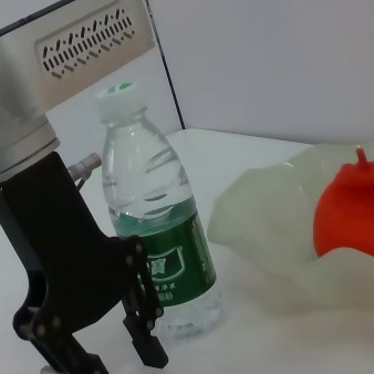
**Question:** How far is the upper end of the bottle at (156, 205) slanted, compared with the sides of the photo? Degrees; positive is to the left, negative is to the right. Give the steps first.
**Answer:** Ends: upper (111, 87); lower (204, 332)
Result: 21

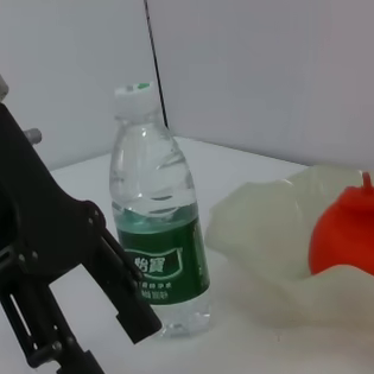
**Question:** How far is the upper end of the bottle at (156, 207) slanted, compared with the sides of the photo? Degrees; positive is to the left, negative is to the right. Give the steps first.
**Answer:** Ends: upper (127, 86); lower (187, 335)
Result: 14

